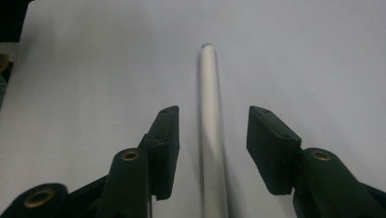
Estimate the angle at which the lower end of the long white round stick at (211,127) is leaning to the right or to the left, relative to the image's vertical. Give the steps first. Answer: Ends: lower (215,217); upper (207,43)
Result: 3 degrees to the right
